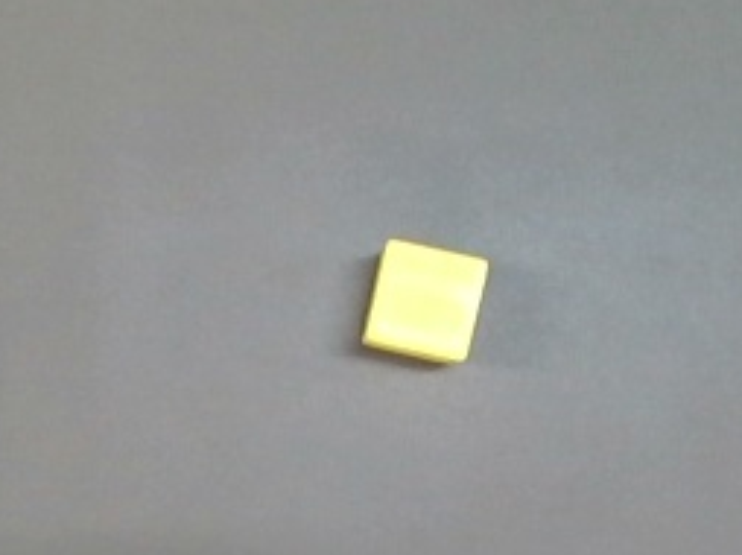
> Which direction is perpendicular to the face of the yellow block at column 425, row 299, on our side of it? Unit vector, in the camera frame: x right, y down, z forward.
(0.03, -0.09, -1.00)
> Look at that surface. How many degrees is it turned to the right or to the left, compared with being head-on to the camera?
Right by 5°
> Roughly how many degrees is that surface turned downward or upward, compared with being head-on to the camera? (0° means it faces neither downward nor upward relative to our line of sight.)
Up by 4°
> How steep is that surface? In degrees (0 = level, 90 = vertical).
1°
